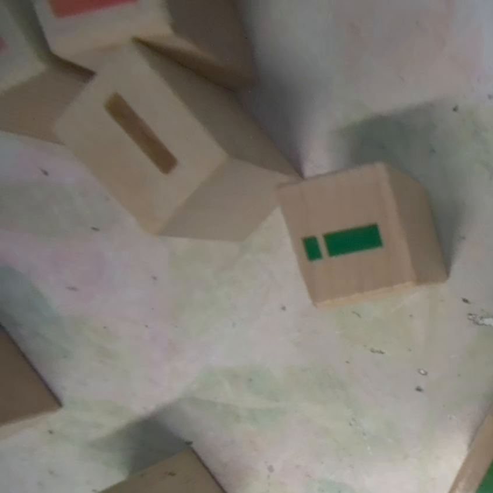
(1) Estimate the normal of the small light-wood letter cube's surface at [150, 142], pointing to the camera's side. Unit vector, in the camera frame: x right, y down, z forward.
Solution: [-0.60, 0.03, -0.80]
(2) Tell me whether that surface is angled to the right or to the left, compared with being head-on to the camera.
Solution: Left.
